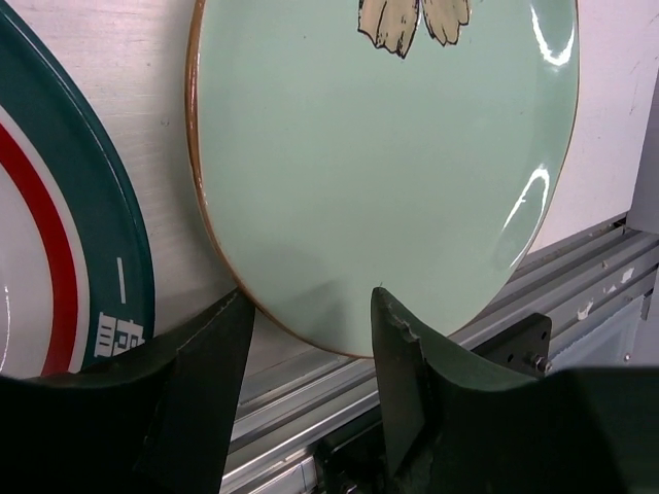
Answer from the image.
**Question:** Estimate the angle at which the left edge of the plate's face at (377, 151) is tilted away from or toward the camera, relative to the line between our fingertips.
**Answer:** toward by 34°

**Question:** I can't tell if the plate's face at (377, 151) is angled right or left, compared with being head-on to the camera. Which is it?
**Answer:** right

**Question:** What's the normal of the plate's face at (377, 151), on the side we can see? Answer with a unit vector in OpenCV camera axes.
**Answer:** [0.56, 0.21, -0.80]

